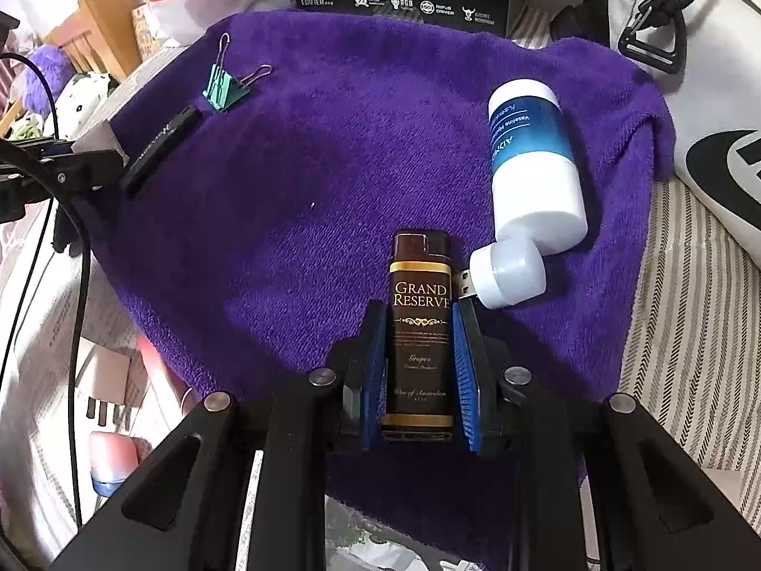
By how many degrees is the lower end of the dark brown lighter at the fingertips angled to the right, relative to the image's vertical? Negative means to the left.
1
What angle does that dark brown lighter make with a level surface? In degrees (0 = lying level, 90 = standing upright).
2°.
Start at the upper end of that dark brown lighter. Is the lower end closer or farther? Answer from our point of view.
Closer.
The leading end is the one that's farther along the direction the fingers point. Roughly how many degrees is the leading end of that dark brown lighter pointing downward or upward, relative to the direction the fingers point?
42° up.
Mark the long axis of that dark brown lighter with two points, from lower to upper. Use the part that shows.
<421, 440> and <419, 230>
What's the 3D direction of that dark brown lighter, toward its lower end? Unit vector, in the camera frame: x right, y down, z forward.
x=-0.04, y=0.92, z=-0.39
